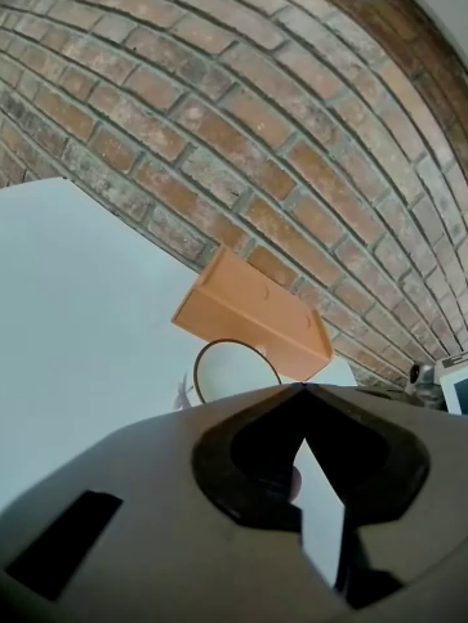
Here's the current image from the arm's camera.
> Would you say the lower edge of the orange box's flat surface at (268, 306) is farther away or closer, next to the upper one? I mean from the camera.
closer
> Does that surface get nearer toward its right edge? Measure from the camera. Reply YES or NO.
NO
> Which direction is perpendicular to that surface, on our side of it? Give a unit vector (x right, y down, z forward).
x=0.53, y=-0.61, z=-0.59
